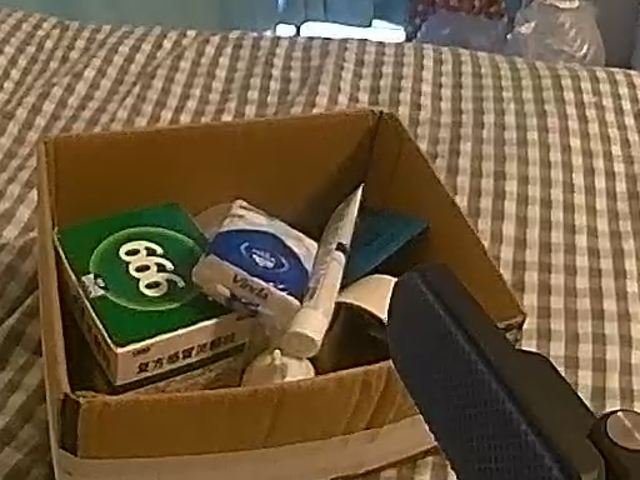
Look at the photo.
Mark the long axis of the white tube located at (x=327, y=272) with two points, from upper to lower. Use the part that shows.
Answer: (x=354, y=183) and (x=297, y=360)
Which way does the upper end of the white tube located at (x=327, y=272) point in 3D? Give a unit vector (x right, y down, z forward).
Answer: x=0.22, y=-0.68, z=0.70
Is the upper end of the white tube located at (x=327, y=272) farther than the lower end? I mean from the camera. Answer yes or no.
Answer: yes
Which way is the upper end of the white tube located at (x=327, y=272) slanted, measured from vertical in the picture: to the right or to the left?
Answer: right
